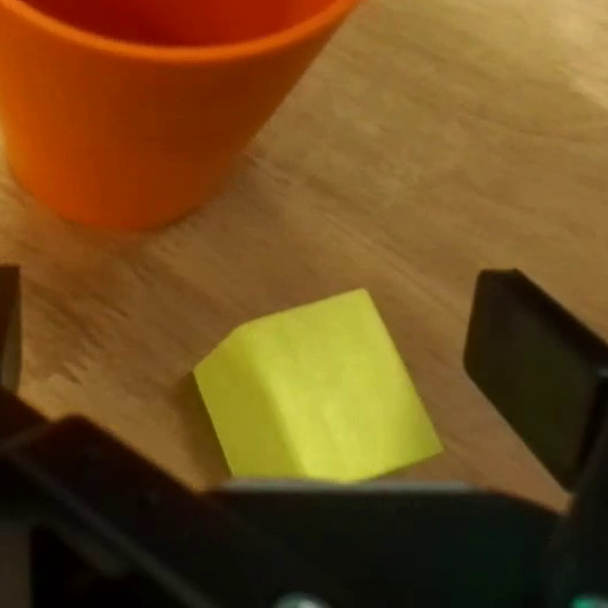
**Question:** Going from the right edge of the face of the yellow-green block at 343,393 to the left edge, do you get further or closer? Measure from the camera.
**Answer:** closer

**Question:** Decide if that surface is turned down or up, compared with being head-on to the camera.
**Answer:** up

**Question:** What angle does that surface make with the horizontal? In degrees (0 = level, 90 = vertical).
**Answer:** 1°

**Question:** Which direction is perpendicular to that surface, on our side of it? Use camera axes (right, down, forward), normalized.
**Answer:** [0.28, -0.36, -0.89]

